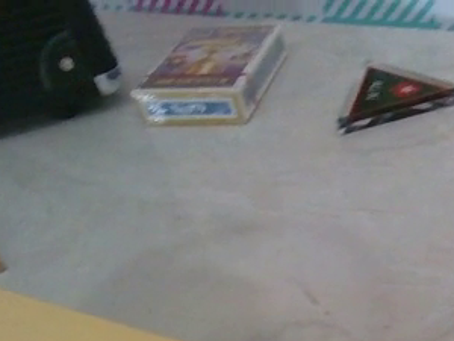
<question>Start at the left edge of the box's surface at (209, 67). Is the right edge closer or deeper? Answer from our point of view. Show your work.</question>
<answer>Normal (right, down, forward): (-0.26, -0.83, -0.49)
Result: Closer</answer>
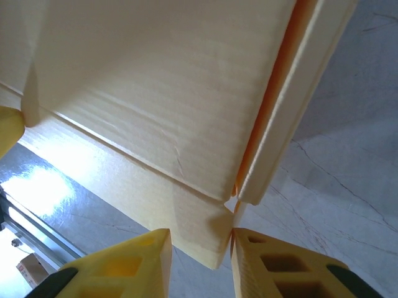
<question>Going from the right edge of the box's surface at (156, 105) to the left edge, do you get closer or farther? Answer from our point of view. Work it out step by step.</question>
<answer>Normal (right, down, forward): (-0.44, 0.35, -0.83)
Result: Farther</answer>
